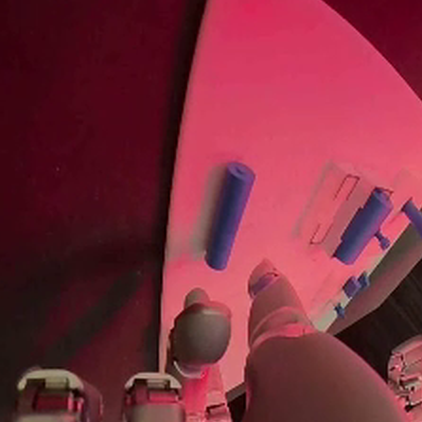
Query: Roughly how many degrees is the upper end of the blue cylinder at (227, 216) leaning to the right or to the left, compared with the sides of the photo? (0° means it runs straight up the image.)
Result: Right by 16 deg
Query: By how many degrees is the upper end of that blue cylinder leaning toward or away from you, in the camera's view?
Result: Toward by 33 deg
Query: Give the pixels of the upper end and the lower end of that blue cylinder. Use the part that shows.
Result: (243, 164) and (213, 268)
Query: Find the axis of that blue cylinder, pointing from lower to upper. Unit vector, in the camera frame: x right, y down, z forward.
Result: [0.24, -0.81, -0.53]
